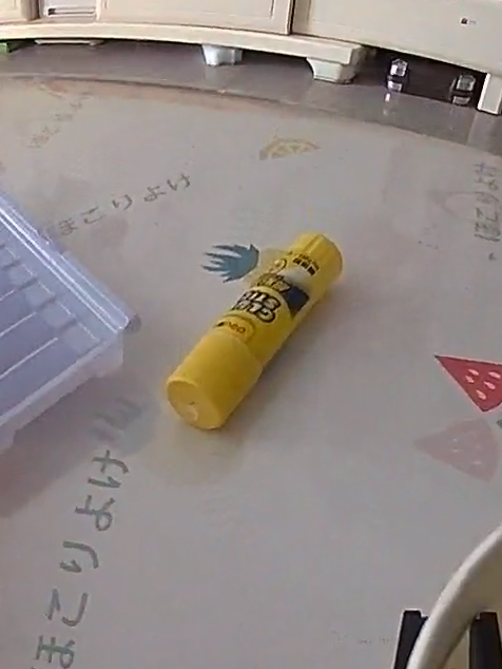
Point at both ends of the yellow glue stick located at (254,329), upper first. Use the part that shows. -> (330,238) and (183,423)
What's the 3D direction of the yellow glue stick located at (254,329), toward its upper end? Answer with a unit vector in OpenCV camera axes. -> (0.52, -0.65, 0.56)
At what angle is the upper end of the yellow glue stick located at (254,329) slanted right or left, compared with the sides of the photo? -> 39° right
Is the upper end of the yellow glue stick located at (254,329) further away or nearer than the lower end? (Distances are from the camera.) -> Further away
